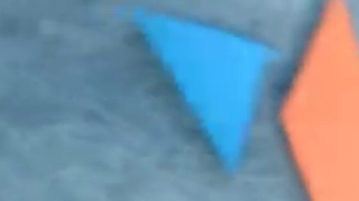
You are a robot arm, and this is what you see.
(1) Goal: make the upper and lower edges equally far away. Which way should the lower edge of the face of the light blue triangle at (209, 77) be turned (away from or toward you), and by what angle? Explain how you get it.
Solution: Normal (right, down, forward): [-0.16, 0.05, -0.99]
Result: Turn it toward me by 1 degree.
